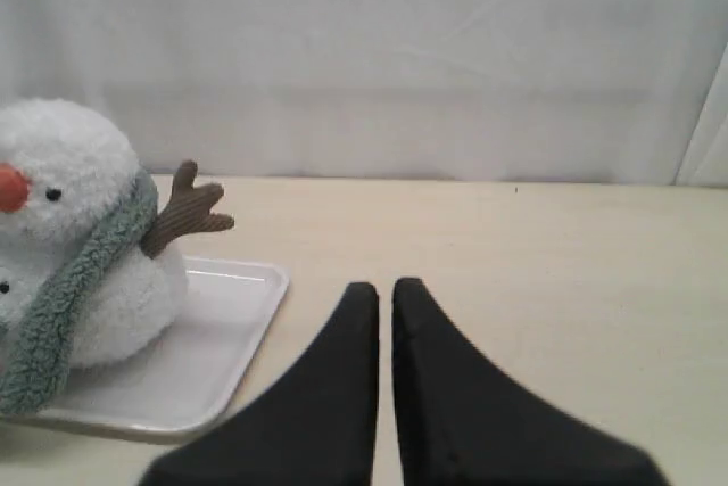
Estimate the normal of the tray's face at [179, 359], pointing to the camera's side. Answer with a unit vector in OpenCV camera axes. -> (0.02, -0.86, -0.50)
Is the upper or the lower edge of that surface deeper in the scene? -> upper
